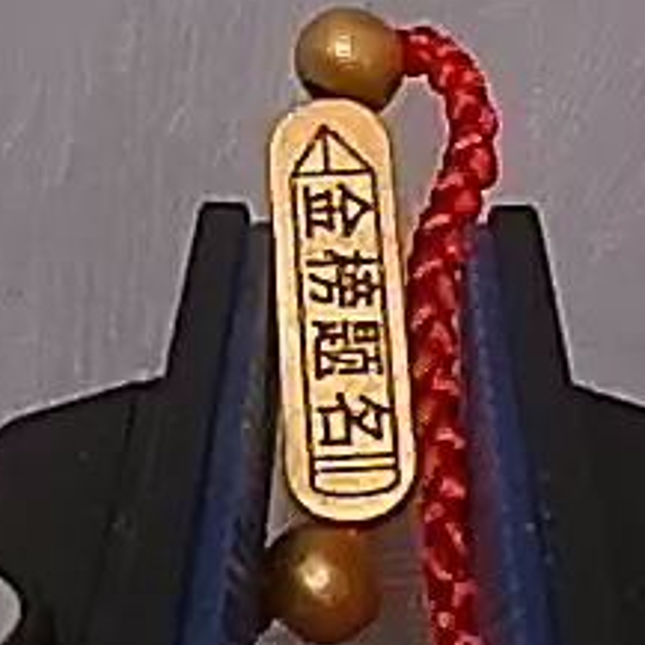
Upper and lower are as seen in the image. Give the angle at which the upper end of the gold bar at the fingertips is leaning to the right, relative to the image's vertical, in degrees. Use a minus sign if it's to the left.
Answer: 0
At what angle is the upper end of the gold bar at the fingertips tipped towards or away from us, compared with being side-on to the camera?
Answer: 32 degrees away
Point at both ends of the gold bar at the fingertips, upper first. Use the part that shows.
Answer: x=341, y=99 and x=338, y=524
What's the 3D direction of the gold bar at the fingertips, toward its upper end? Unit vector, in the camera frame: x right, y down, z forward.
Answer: (0.01, -0.86, 0.51)
